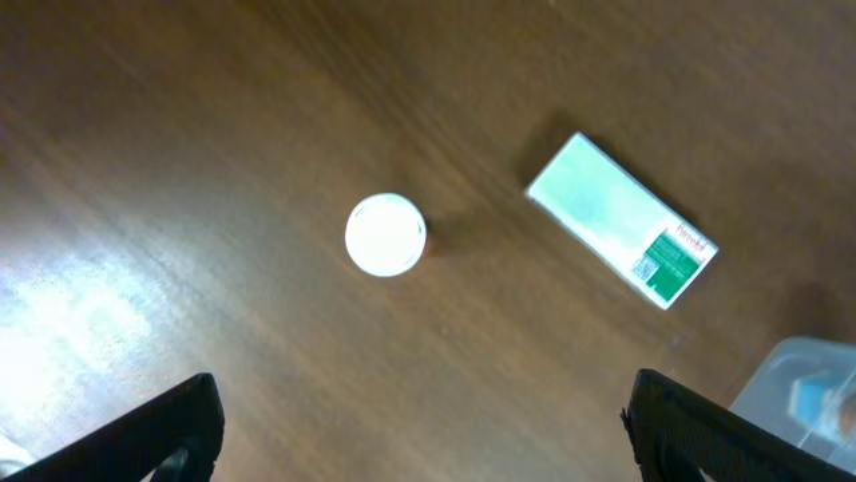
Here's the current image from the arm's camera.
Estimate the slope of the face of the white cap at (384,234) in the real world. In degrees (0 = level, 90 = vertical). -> 0°
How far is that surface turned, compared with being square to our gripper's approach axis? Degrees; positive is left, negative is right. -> 5
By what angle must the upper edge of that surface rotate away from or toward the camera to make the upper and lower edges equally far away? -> turn it 3° toward the camera
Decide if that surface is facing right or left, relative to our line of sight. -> left
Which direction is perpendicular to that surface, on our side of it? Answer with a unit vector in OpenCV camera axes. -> x=-0.08, y=-0.03, z=-1.00
